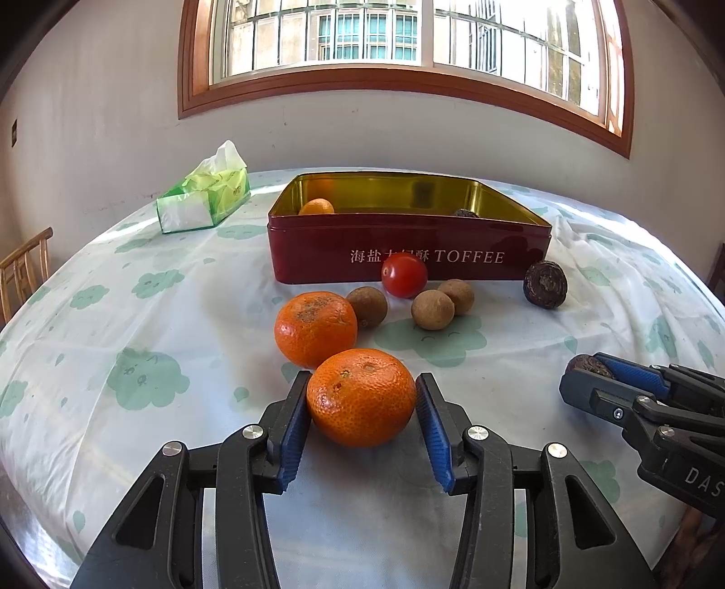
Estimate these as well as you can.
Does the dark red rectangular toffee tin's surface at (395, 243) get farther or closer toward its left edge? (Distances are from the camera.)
Closer
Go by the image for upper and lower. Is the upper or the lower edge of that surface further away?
Lower
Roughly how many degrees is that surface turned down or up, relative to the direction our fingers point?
20° down
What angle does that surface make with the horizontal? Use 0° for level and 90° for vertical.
88°
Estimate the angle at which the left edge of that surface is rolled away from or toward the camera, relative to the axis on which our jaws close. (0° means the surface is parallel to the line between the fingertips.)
4° toward
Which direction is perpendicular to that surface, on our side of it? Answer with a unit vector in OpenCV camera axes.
x=0.08, y=0.54, z=-0.84
